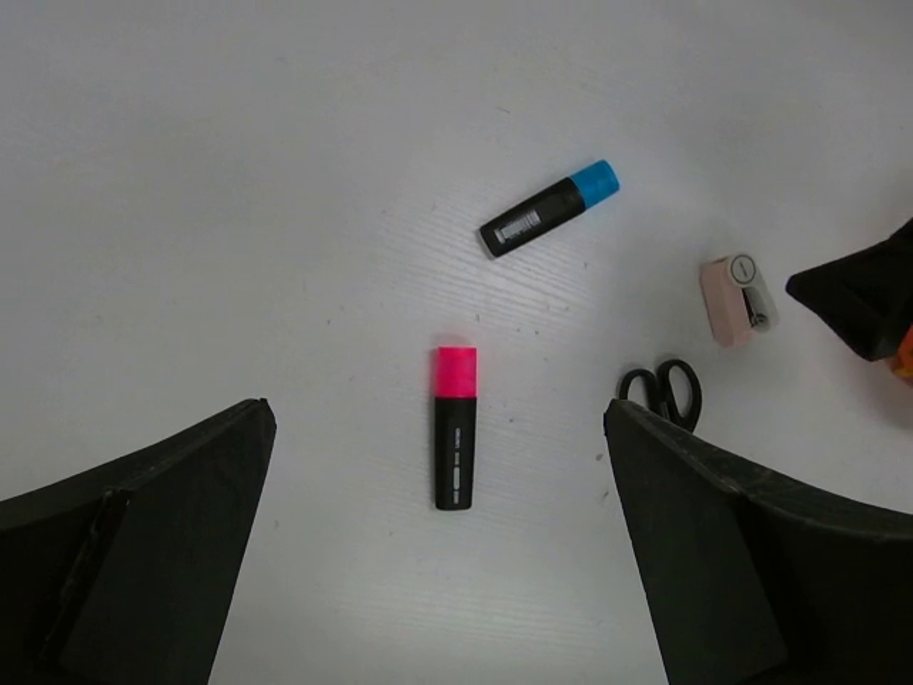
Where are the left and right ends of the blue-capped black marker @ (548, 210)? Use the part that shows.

(486, 243) and (614, 174)

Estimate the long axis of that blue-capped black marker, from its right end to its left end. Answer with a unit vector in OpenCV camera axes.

x=-0.85, y=0.49, z=-0.20

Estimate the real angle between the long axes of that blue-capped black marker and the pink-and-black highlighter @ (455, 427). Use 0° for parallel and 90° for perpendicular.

60°

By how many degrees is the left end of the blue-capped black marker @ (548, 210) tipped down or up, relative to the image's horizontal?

down by 28°

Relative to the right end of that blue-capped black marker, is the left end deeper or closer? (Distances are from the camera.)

closer

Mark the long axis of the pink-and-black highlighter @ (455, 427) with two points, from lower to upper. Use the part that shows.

(454, 510) and (456, 347)

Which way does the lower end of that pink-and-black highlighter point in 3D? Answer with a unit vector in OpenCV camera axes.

x=-0.01, y=1.00, z=-0.03

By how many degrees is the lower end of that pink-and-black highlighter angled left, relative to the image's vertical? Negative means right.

1

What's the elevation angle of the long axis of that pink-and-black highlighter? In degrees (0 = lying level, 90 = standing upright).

2°

